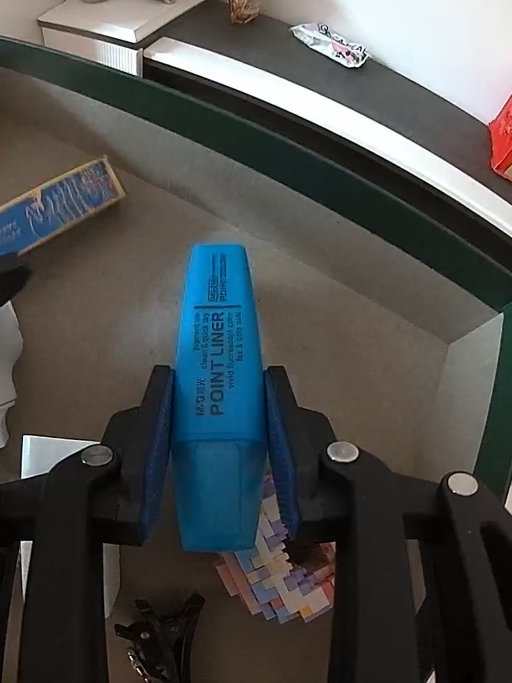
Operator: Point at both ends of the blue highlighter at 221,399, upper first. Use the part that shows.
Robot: 222,244 and 219,551
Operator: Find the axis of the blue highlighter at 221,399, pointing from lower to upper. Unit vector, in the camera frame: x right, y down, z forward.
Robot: [-0.05, -0.84, 0.54]
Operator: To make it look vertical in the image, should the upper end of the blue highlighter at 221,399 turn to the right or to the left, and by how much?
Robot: Turn it 1° to the left.
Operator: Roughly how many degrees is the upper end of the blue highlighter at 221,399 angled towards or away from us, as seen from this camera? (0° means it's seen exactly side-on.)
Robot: 29° away from us.
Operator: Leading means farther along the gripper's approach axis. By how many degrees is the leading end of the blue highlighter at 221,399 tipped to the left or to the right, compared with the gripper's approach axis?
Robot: 1° to the right.
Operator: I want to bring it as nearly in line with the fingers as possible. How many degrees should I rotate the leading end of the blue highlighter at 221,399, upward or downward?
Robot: Turn it 33° downward.
